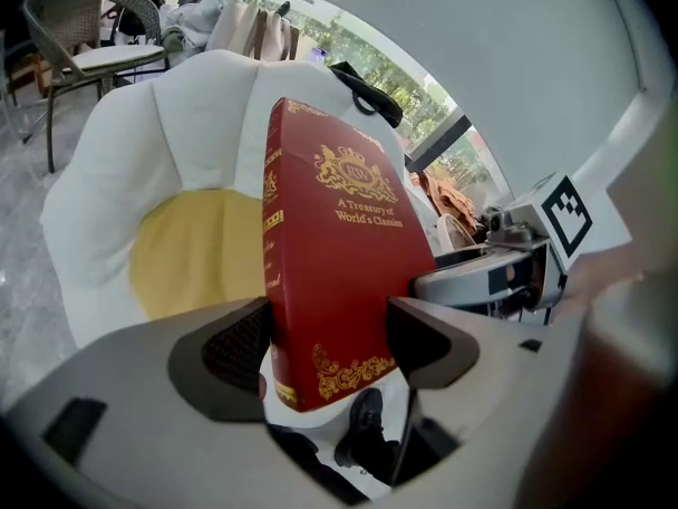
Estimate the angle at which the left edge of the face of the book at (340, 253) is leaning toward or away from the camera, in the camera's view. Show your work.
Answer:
Normal (right, down, forward): [0.55, -0.28, -0.79]
Result: 35° toward the camera
